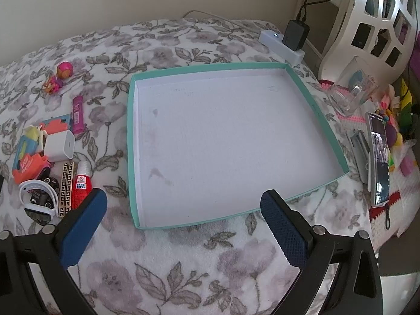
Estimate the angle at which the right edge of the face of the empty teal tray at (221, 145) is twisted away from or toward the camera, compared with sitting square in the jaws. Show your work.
Normal (right, down, forward): (0.10, -0.42, -0.90)
Line between the fingertips: (0.99, -0.01, 0.15)
Result: toward by 2 degrees
